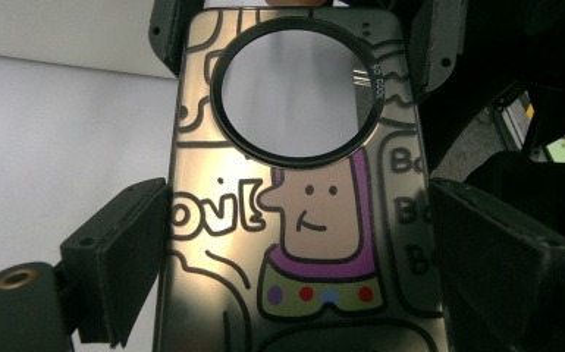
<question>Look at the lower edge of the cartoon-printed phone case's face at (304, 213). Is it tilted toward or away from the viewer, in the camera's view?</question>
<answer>Toward</answer>
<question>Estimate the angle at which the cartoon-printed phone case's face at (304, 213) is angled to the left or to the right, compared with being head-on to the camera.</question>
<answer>6 degrees right</answer>
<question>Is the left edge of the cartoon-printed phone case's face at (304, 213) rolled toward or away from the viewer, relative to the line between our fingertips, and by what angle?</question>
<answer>2 degrees away</answer>
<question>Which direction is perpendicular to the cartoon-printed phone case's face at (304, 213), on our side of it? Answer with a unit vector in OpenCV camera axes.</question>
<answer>[0.03, -0.36, -0.93]</answer>
